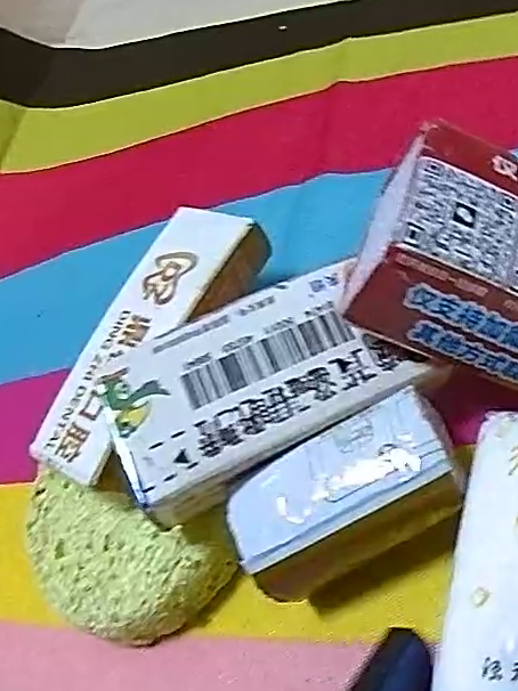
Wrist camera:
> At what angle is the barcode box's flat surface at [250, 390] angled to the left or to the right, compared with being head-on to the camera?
To the left by 4°.
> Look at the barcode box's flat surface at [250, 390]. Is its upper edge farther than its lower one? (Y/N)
Y
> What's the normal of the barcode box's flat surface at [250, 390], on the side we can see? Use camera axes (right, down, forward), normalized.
x=-0.05, y=-0.43, z=-0.90
